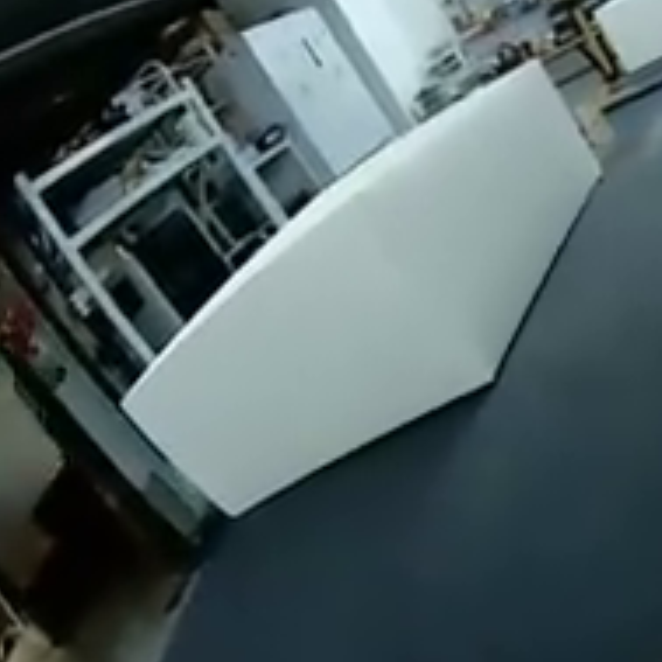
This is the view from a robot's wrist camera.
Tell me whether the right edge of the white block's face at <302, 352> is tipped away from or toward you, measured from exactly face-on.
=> toward me
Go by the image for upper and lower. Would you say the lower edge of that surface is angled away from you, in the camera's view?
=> yes
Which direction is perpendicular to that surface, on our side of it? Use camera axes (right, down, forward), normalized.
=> (-0.43, 0.50, -0.75)
